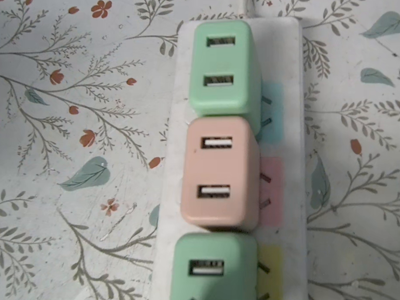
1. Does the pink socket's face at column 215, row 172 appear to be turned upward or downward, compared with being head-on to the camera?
Upward.
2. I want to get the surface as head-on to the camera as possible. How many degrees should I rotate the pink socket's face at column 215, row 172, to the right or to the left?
Turn it to the right by 15°.
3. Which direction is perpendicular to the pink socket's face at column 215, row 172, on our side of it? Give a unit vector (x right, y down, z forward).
x=-0.30, y=-0.29, z=-0.91
